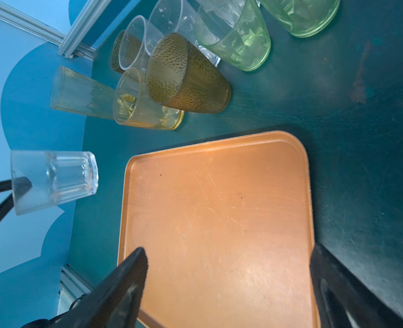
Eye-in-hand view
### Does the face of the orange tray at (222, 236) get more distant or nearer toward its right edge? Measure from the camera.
Nearer

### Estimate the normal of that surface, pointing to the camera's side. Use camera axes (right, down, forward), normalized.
[-0.69, -0.09, -0.72]

